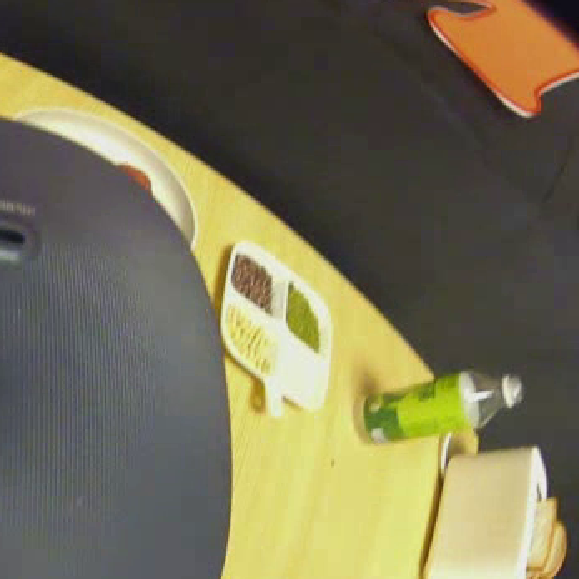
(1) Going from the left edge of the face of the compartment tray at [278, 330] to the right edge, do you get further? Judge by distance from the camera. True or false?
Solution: true
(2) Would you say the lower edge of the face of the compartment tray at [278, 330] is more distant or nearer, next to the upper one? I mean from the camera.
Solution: nearer
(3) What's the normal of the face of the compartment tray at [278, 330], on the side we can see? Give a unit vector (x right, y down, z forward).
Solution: [0.73, -0.43, -0.53]
